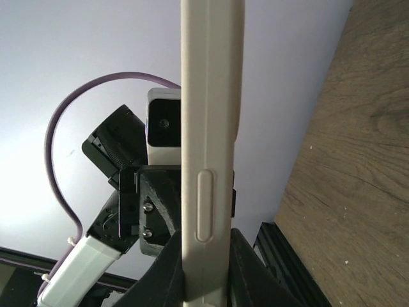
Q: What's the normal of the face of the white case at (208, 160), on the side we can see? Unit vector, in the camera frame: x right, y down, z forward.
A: x=0.03, y=0.21, z=-0.98
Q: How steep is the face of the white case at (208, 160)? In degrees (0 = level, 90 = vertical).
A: 89 degrees
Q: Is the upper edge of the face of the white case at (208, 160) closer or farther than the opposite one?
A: closer
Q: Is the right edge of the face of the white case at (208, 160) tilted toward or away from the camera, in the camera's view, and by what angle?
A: away from the camera by 3 degrees
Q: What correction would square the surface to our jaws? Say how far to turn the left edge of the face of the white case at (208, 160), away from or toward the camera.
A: turn it away from the camera by 3 degrees
